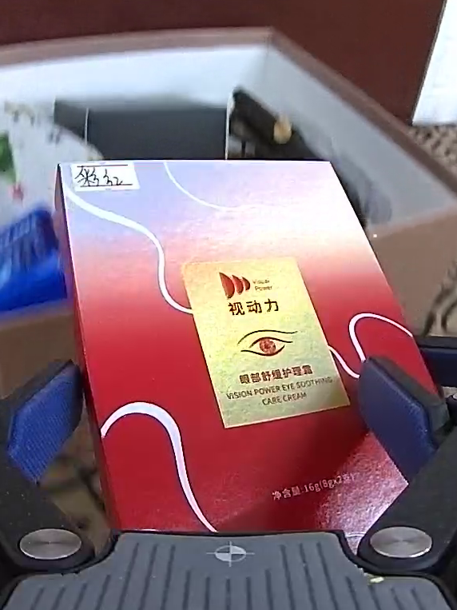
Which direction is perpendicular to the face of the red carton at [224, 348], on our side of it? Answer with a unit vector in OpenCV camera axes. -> (0.26, -0.49, -0.83)
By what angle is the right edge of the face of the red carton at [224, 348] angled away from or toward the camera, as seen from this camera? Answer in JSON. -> {"direction": "away", "degrees": 16}
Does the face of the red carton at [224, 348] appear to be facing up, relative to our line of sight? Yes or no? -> yes
